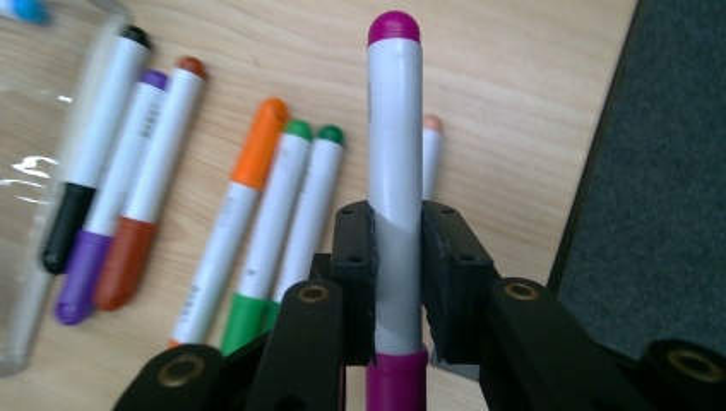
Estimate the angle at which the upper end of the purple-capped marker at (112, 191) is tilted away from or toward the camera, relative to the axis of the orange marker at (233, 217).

Away from the camera by 3 degrees

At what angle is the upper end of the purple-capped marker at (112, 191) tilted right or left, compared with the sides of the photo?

Right by 20 degrees

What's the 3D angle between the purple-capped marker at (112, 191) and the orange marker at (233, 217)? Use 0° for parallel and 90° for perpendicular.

4 degrees

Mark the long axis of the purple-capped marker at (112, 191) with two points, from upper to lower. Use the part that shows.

(156, 70) and (64, 324)

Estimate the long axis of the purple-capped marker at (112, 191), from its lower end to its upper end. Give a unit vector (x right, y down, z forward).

x=0.27, y=-0.96, z=0.12

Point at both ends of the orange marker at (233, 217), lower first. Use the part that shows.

(183, 347) and (278, 99)

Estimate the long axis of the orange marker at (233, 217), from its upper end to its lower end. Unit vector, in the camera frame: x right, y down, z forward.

x=-0.33, y=0.94, z=-0.09

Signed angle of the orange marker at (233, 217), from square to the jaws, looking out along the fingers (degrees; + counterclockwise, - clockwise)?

-21

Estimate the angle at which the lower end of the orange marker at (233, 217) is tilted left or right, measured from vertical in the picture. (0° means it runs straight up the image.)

Left by 21 degrees

